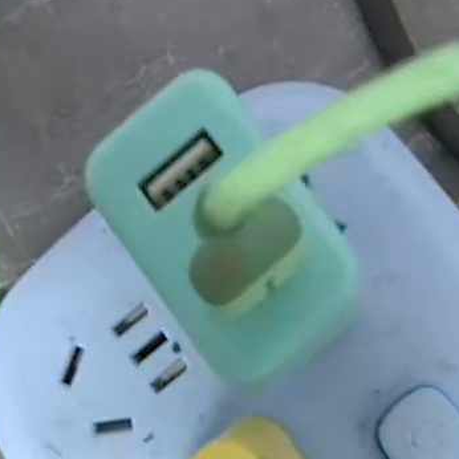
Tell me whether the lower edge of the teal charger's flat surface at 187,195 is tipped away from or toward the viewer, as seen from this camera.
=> toward
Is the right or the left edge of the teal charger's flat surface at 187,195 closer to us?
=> right
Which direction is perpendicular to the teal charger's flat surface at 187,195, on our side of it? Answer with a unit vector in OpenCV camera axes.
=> (-0.17, -0.17, -0.97)
